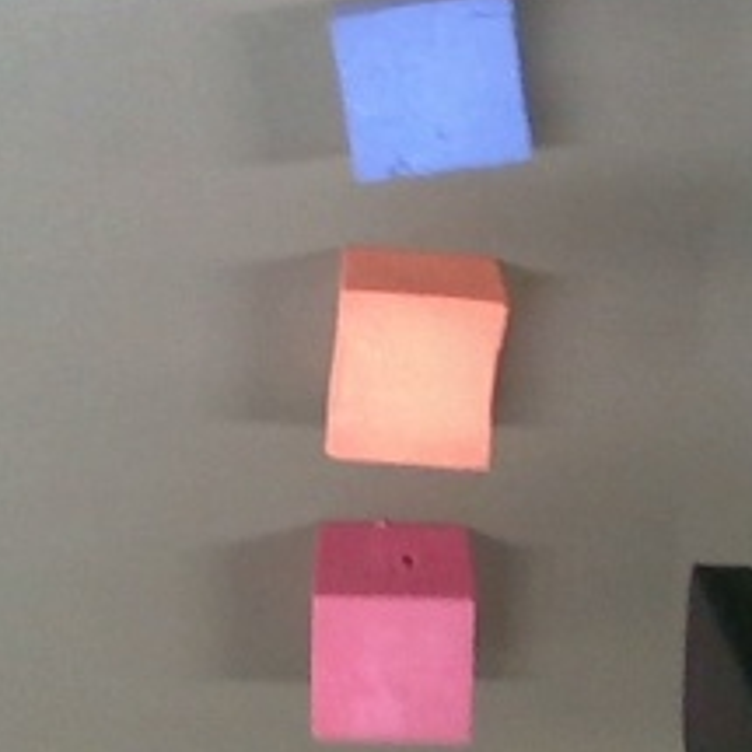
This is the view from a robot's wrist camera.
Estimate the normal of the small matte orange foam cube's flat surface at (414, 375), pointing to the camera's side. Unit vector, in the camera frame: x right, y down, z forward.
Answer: (0.00, 0.32, -0.95)
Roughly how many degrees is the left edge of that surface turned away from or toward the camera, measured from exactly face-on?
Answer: toward the camera by 2°
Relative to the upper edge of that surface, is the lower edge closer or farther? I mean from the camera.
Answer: farther
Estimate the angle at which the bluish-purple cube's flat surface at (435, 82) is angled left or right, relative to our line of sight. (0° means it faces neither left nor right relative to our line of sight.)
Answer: right by 5°
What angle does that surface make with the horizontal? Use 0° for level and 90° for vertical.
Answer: 2°
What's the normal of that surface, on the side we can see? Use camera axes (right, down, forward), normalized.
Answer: (0.04, 0.34, -0.94)
